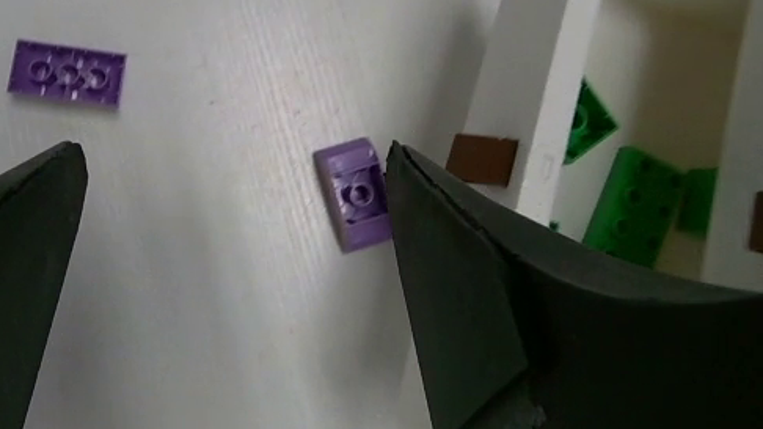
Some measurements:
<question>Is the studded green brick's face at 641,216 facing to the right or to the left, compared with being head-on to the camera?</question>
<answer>right</answer>
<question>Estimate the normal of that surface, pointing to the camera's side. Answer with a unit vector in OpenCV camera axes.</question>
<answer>x=0.15, y=-0.09, z=-0.98</answer>
